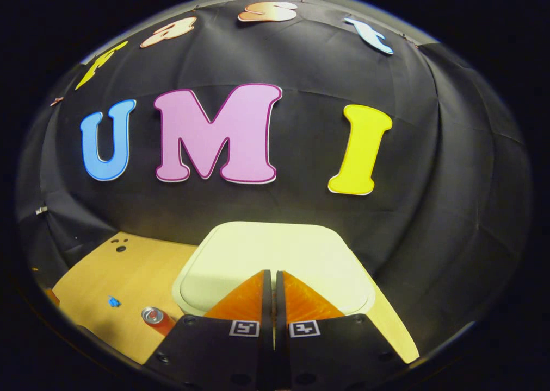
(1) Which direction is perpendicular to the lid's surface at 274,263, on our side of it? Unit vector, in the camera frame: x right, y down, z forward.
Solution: [0.05, -0.96, -0.26]
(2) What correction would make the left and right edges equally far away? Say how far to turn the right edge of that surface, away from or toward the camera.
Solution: turn it 5 degrees toward the camera
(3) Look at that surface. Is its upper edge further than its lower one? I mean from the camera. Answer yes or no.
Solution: yes
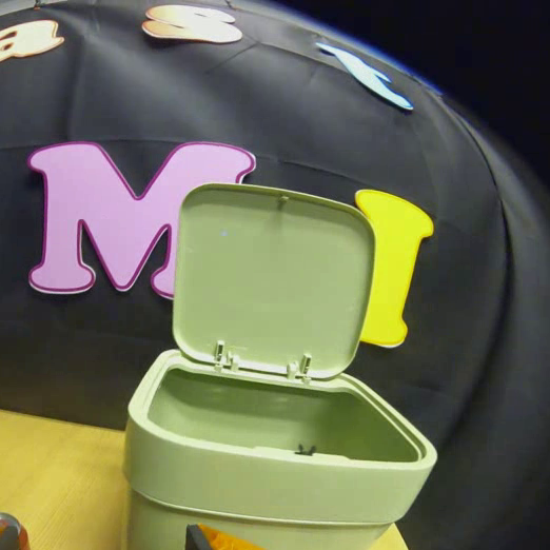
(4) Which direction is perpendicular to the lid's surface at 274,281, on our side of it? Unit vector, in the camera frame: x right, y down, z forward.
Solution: [0.15, 0.06, -0.99]
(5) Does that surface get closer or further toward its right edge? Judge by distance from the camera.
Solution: further
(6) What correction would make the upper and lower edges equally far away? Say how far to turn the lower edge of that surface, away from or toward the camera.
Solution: turn it 5 degrees toward the camera
